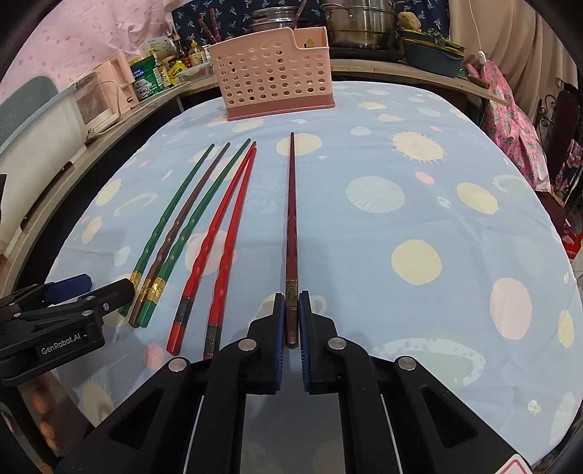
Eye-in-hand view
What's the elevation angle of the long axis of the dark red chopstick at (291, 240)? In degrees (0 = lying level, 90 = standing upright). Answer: 0°
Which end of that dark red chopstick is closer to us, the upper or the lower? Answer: The lower end
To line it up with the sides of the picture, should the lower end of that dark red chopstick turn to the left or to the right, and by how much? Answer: 0°
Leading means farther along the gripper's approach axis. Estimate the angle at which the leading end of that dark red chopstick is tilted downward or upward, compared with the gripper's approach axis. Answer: 38° upward
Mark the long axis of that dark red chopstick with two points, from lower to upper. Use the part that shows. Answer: (291, 348) and (292, 132)
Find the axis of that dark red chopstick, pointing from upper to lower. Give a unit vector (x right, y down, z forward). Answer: x=0.00, y=0.77, z=-0.63
